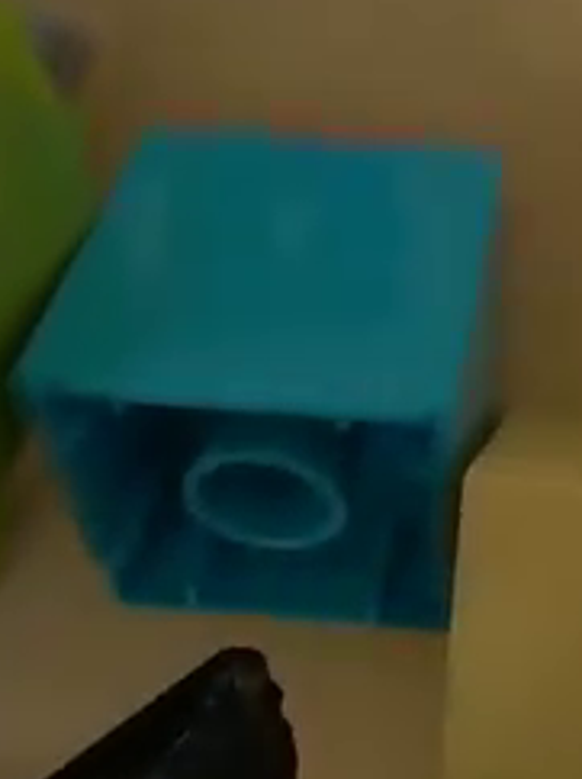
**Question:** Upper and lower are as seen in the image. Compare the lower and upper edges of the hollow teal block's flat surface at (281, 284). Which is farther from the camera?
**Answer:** The upper edge.

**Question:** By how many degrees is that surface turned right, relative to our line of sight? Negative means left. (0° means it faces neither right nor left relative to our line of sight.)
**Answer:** -17

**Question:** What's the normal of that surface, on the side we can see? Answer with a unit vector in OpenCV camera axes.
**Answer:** [-0.24, -0.50, -0.83]

